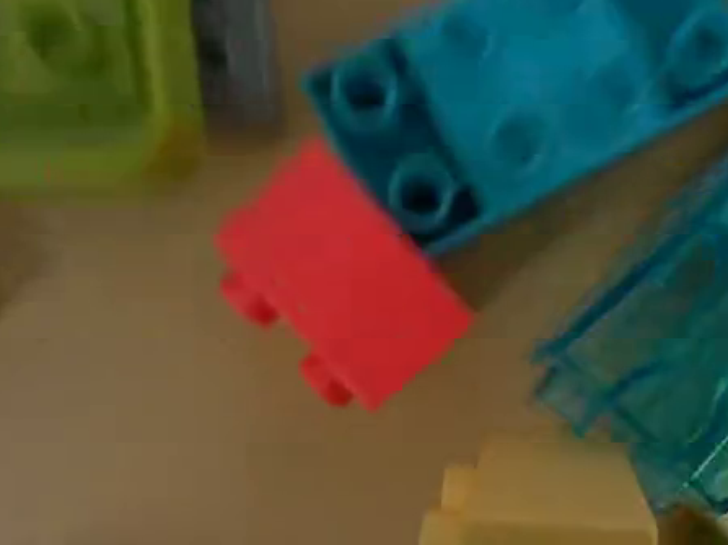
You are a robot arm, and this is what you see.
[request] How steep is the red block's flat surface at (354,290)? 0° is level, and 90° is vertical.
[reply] 1 degree
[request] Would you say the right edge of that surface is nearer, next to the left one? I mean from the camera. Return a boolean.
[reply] true
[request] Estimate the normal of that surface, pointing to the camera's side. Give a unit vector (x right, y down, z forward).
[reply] x=-0.16, y=-0.02, z=-0.99
